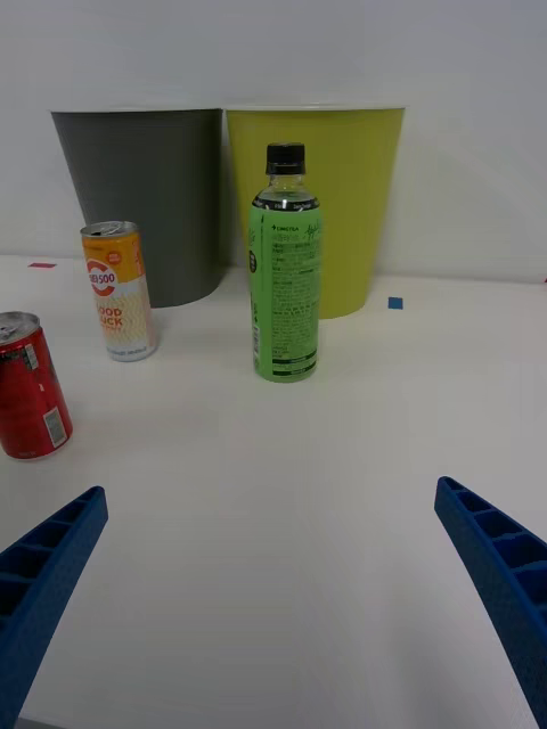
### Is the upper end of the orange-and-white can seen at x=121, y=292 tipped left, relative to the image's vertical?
Yes.

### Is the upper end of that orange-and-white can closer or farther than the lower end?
Closer.

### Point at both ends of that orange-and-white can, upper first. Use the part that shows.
x=109, y=221 and x=132, y=360

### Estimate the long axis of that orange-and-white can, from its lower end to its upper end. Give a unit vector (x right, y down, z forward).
(0.01, -0.86, -0.51)

